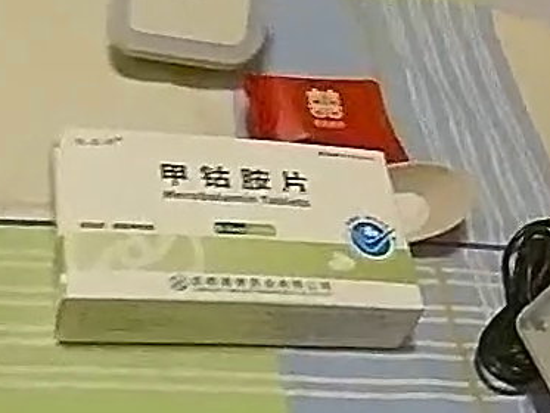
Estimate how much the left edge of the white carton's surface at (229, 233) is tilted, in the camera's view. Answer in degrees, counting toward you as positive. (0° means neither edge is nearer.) 17
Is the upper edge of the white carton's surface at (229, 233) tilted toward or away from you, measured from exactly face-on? away
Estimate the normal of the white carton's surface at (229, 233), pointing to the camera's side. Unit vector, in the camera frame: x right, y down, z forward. x=0.27, y=-0.61, z=-0.74
